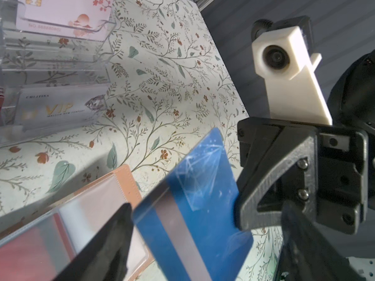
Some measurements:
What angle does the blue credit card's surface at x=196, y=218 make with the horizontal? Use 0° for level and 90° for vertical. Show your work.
Normal (right, down, forward): x=0.66, y=0.15, z=-0.74
Up: x=0.71, y=-0.31, z=-0.63
Result: 28 degrees
